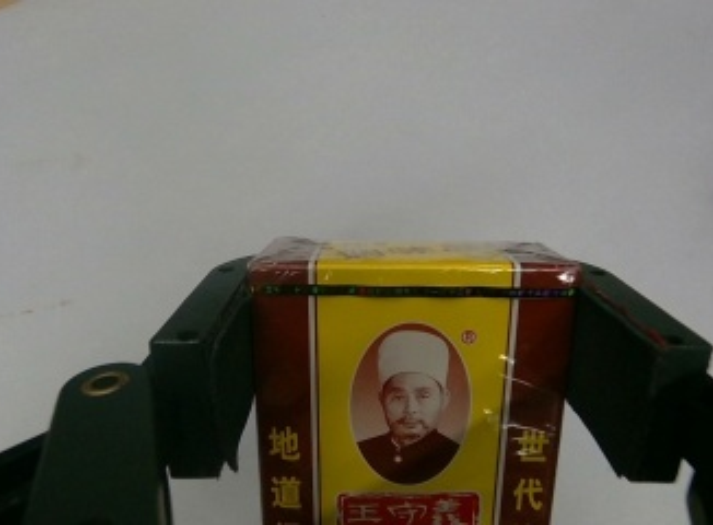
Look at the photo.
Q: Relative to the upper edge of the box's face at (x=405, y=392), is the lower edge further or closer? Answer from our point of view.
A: Further.
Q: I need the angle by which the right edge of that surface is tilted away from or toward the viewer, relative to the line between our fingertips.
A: 0°.
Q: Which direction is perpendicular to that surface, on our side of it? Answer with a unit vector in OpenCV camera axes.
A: (0.00, 0.25, -0.97)
